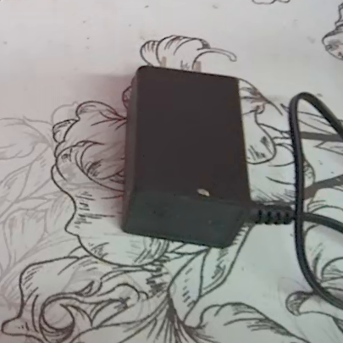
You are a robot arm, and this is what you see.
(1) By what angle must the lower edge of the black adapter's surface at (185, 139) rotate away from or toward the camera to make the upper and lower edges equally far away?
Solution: Turn it away from the camera by 38 degrees
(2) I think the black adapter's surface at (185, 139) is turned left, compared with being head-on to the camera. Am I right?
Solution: Nope
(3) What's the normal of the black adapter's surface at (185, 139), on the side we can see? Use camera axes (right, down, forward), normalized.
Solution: [0.21, -0.56, -0.80]
